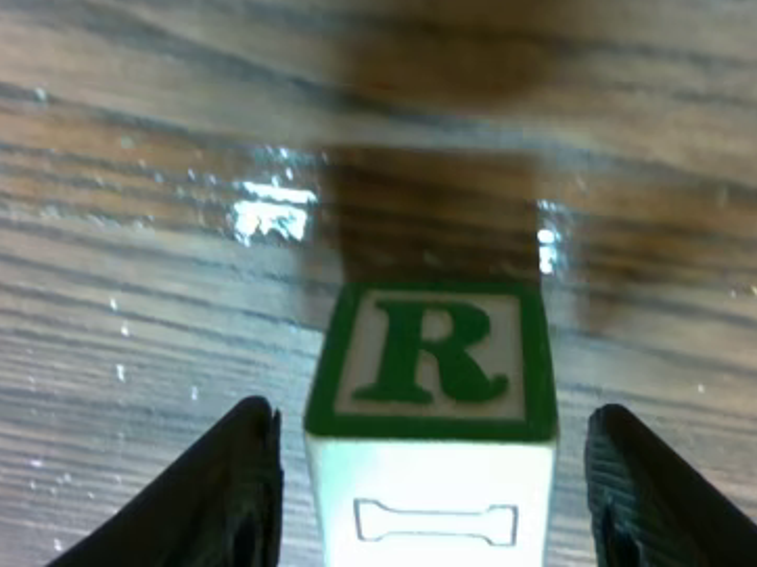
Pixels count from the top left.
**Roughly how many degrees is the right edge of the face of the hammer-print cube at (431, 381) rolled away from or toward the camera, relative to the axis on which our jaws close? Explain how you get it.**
Normal (right, down, forward): (-0.08, -0.77, -0.63)
Line between the fingertips: (0.99, 0.01, -0.11)
Result: toward by 1°

